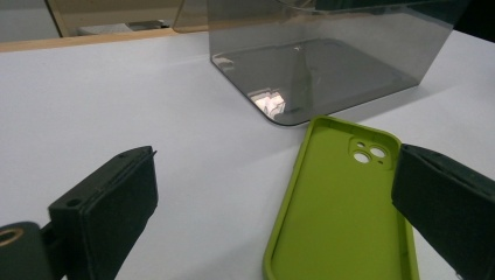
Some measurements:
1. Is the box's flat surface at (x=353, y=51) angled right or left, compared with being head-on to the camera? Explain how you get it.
Normal (right, down, forward): (0.48, 0.59, -0.65)
Result: right
